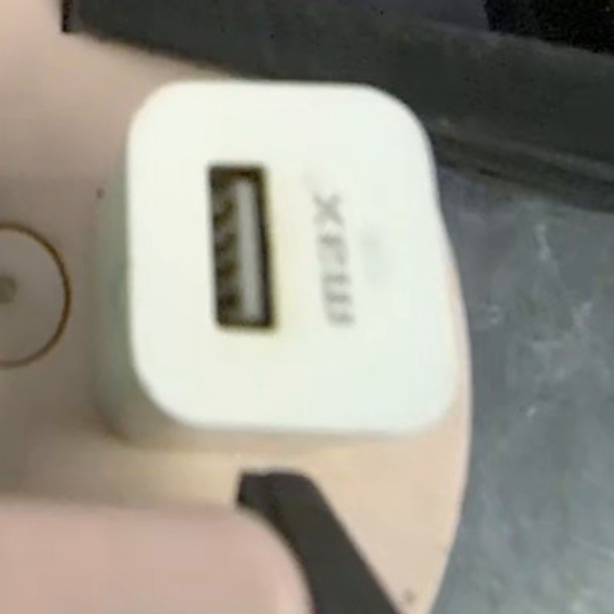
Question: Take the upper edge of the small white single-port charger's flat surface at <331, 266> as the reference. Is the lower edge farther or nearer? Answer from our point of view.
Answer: nearer

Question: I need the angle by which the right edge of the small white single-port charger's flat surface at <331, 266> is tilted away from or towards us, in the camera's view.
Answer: away from us by 20 degrees

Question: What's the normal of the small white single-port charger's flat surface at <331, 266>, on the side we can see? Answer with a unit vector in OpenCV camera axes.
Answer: (0.31, -0.25, -0.92)

